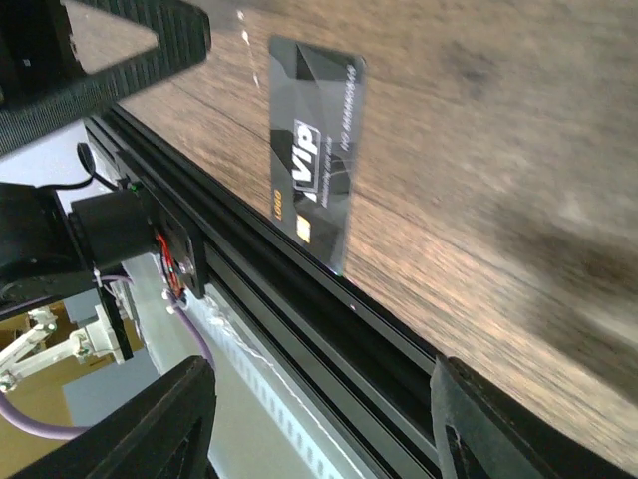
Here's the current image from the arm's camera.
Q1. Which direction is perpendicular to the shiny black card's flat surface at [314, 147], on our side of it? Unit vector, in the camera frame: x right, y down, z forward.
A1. [-0.78, 0.32, -0.54]

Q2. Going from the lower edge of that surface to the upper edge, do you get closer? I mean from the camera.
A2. yes

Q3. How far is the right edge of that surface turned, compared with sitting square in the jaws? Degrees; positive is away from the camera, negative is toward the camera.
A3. -50

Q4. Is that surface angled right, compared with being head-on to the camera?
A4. no

